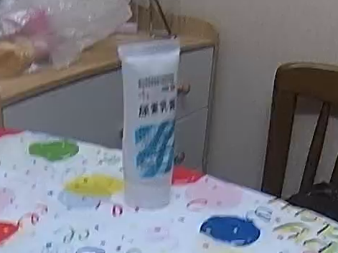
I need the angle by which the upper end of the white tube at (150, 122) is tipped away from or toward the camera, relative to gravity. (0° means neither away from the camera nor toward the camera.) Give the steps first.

Ends: upper (149, 39); lower (149, 208)
Axis, lower to upper (right, down, forward): (0.03, -0.97, -0.26)
Up: (0.07, -0.94, -0.32)
Result: away by 4 degrees

